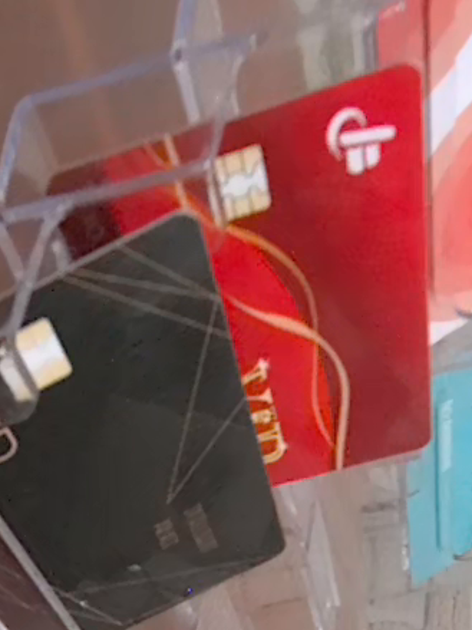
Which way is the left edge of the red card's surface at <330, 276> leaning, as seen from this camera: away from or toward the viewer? toward the viewer
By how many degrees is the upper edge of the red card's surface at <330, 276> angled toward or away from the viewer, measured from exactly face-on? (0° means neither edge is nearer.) toward the viewer by 45 degrees
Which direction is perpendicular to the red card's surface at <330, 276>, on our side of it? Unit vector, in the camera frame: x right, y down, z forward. [0.16, 0.71, -0.69]
